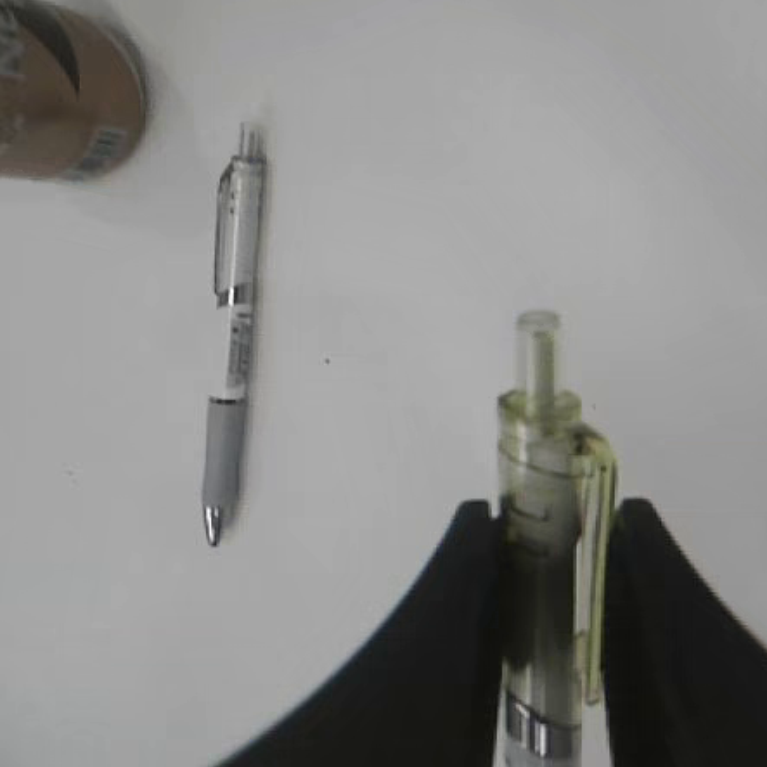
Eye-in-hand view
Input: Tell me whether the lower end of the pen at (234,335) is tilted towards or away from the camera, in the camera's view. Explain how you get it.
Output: Ends: lower (221,546); upper (245,125)
Axis, upper to lower (right, down, forward): [-0.08, 0.97, 0.22]
Result: Away from the camera
